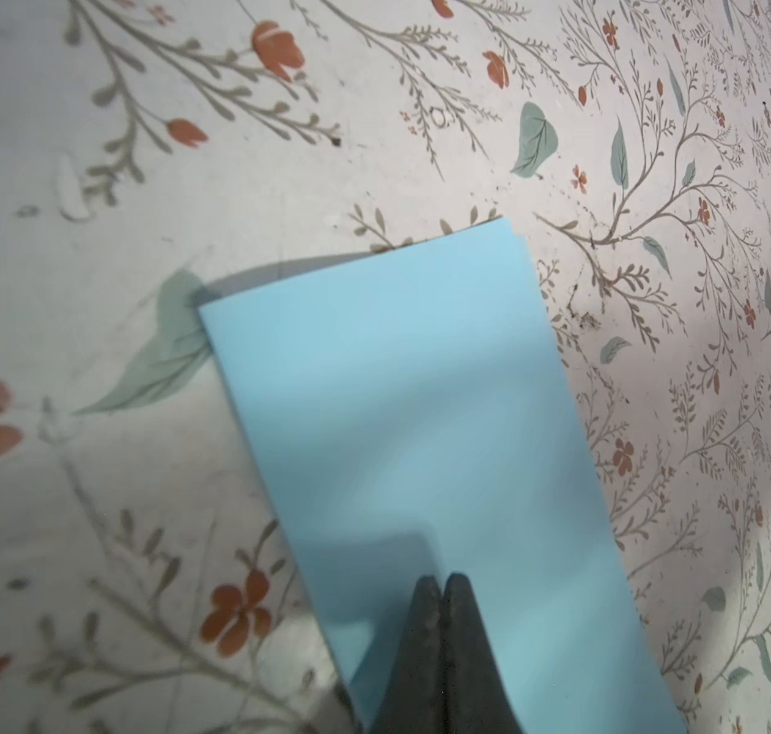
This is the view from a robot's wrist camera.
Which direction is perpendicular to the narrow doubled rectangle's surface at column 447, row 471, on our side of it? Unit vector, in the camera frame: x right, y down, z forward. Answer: x=0.48, y=-0.12, z=-0.87
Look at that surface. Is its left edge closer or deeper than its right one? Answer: Closer
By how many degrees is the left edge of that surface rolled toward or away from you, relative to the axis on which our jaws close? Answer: 36° toward me
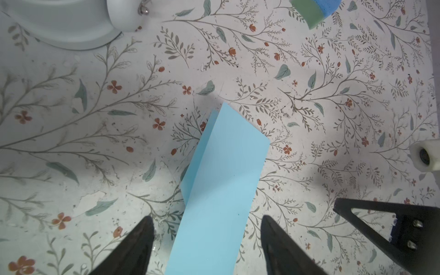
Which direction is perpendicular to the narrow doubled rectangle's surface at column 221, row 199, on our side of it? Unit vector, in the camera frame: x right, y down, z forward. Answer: x=0.49, y=-0.04, z=-0.87
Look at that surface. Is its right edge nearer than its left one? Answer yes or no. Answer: No
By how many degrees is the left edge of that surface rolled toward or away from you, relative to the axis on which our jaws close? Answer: 24° toward me
